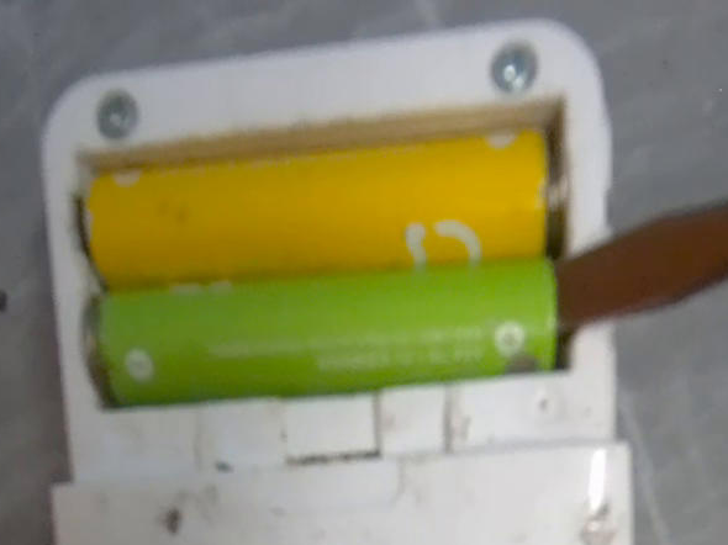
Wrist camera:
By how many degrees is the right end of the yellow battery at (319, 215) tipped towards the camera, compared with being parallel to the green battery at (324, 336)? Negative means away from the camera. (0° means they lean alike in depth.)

-1

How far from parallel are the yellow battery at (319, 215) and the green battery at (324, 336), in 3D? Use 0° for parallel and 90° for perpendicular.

1 degree

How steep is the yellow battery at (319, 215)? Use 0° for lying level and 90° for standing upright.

6 degrees

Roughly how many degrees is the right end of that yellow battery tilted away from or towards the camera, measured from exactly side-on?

8 degrees towards

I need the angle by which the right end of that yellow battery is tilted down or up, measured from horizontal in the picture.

6 degrees up

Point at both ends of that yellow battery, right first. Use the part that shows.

(548, 192) and (86, 238)

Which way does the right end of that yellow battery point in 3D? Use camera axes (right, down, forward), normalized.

x=0.99, y=-0.08, z=-0.09

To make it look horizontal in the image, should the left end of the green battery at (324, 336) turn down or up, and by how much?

turn it 5 degrees up

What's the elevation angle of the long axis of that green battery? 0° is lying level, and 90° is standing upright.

6 degrees

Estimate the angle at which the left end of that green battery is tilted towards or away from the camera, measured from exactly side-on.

9 degrees away

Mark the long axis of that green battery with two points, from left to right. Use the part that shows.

(89, 357) and (554, 316)

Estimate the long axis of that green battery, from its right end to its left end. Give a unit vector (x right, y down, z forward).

x=-0.99, y=0.09, z=0.10

